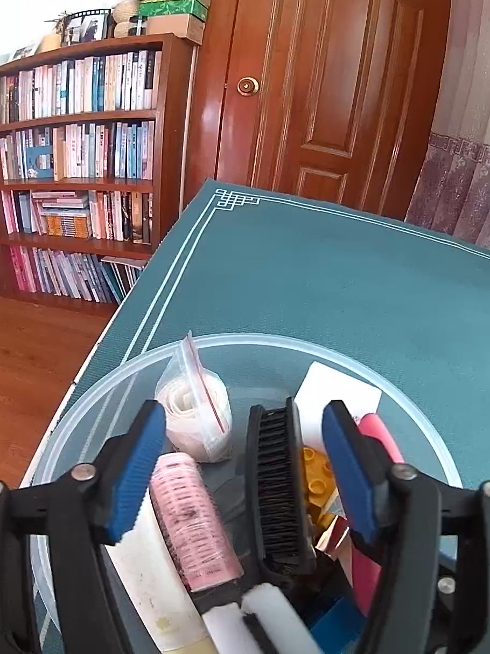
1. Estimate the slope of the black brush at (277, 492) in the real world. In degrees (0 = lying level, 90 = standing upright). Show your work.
Ends: lower (281, 583); upper (273, 400)
Axis, upper to lower (right, down, forward): x=0.00, y=0.71, z=-0.70
Up: x=0.12, y=-0.74, z=-0.67
Result: 3 degrees
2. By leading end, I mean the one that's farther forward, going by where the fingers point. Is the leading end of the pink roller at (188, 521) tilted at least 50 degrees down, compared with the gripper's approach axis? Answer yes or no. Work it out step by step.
Ends: upper (167, 453); lower (214, 586)
Axis, lower to upper (right, down, forward): x=-0.37, y=-0.62, z=0.69
Fingers: x=-0.02, y=-0.28, z=0.96
Result: no
